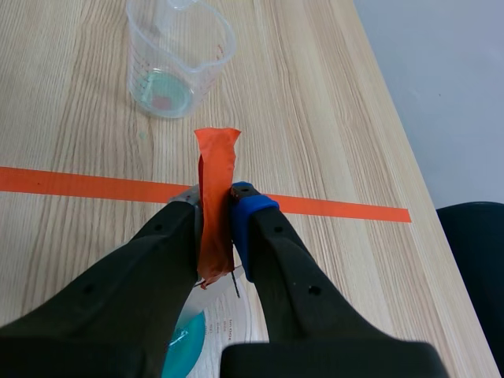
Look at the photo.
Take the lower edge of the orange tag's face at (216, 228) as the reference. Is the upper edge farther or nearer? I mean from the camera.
Nearer.
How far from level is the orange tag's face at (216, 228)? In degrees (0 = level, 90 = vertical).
38°.
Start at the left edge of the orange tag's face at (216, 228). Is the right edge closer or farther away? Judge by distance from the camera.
Farther away.
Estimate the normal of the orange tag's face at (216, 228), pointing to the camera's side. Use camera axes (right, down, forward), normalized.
[0.70, 0.15, -0.70]
